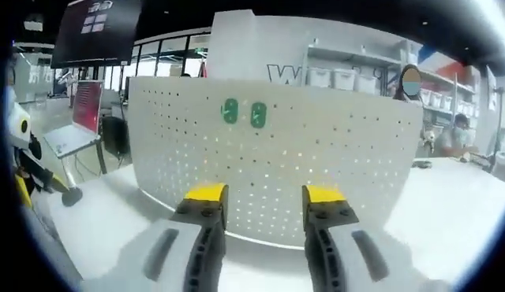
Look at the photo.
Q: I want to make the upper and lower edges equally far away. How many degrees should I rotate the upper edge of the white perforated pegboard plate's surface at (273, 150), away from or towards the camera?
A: turn it 19° away from the camera
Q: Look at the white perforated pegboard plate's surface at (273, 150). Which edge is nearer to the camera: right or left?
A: right
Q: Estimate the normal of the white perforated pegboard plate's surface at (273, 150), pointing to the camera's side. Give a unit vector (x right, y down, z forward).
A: x=-0.28, y=0.29, z=-0.92
